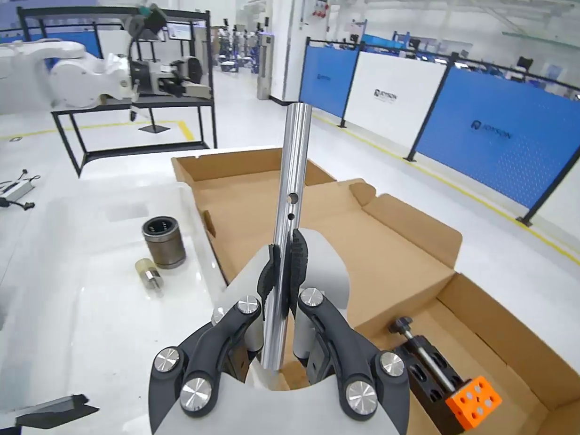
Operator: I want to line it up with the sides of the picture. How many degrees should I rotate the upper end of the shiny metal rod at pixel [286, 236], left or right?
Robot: Turn it left by 7°.
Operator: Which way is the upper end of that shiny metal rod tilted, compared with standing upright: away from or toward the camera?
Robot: Away from the camera.
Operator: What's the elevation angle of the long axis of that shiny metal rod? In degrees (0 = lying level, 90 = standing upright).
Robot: 51°.
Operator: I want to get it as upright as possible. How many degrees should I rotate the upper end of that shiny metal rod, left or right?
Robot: Turn it right by 1°.
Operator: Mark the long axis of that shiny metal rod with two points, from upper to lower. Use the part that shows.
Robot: [301, 102] and [270, 370]
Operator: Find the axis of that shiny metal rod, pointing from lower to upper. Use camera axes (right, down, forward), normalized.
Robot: [0.12, -0.99, 0.04]
